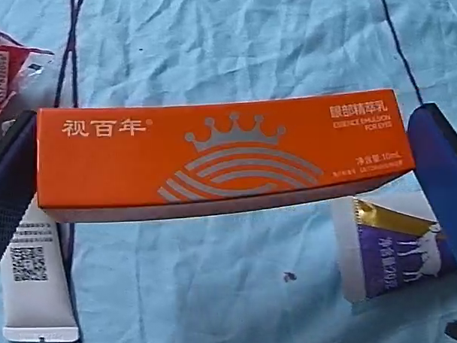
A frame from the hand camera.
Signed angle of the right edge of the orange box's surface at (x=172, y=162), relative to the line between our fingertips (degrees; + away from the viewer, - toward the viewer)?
9
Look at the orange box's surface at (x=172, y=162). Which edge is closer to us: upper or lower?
the lower edge
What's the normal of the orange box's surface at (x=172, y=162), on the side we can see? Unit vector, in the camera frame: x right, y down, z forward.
x=0.18, y=-0.33, z=-0.93
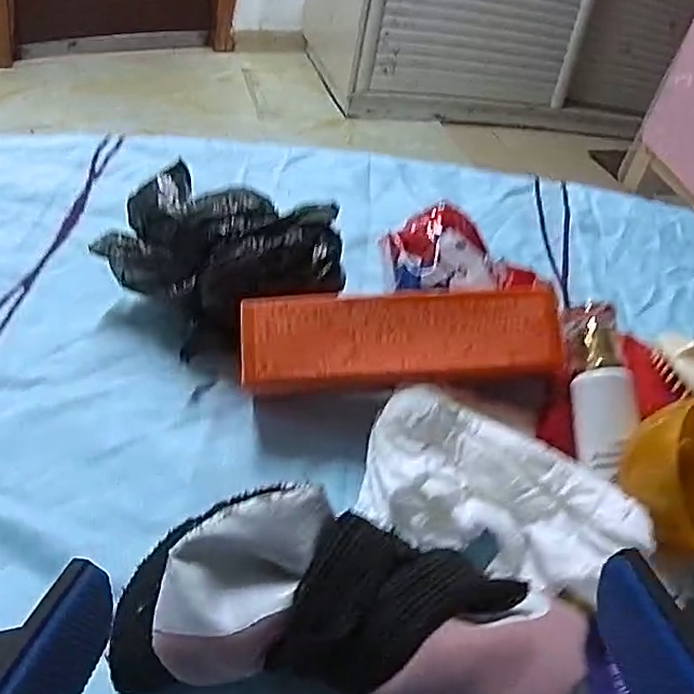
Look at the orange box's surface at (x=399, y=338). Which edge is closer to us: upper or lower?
the lower edge
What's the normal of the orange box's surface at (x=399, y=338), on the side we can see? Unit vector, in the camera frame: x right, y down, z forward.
x=0.03, y=-0.27, z=-0.96
